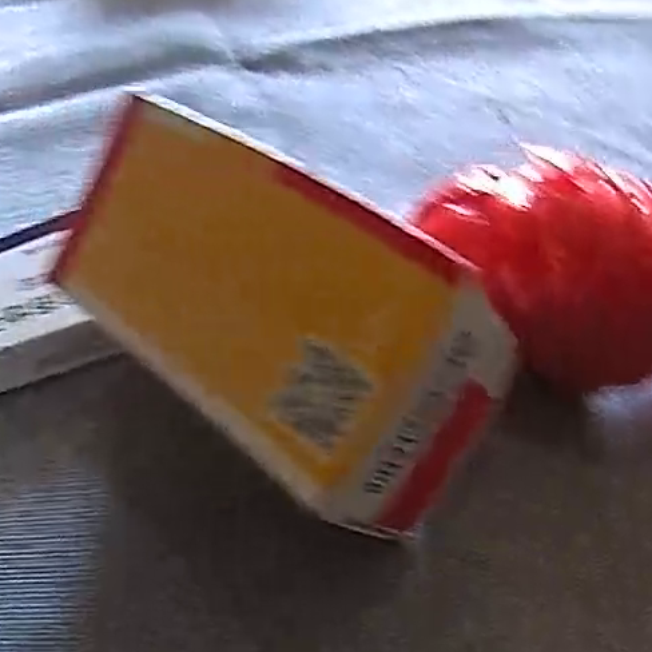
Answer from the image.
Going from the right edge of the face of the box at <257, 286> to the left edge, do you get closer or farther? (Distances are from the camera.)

farther

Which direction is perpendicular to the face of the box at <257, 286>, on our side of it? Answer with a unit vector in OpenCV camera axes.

(-0.39, -0.23, -0.89)

